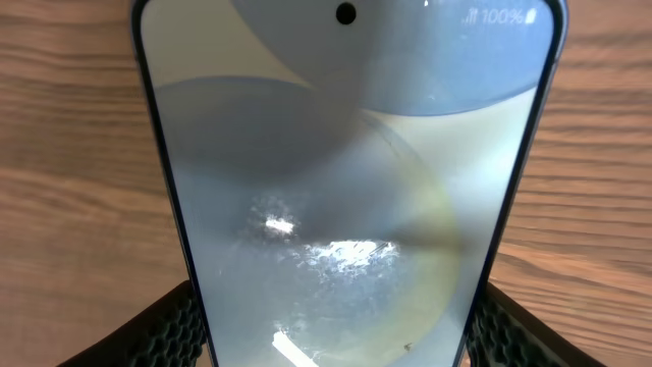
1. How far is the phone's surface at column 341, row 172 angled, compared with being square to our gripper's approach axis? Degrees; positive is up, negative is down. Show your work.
Normal (right, down, forward): [-0.04, 0.45, -0.89]
Fingers: [0.01, -0.44, 0.90]
Result: -1
